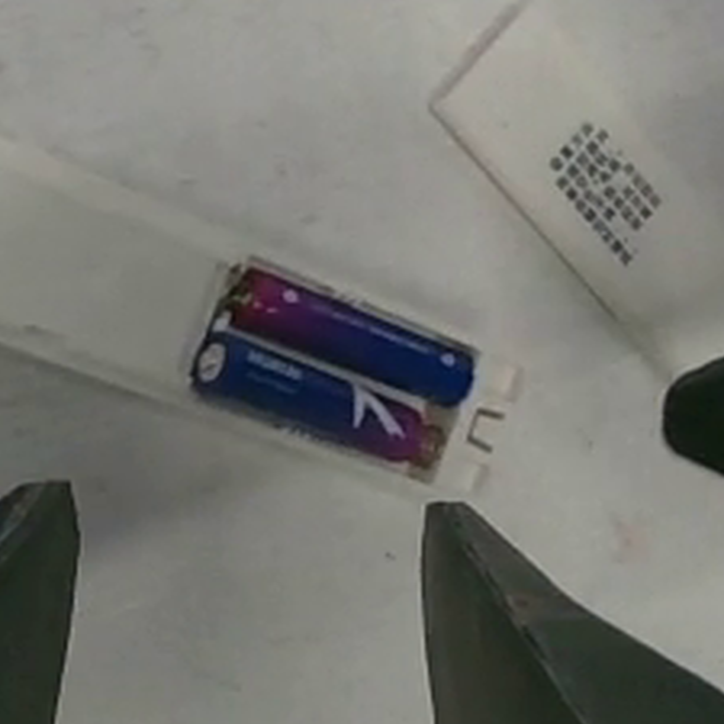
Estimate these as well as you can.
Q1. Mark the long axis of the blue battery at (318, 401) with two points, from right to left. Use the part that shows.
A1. (440, 447) and (195, 355)

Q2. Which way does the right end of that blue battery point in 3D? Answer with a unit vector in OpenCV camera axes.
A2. x=0.79, y=0.32, z=0.53

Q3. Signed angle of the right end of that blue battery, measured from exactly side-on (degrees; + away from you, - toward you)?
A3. 31

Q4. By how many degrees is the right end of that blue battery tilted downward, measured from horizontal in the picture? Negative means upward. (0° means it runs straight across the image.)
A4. 20

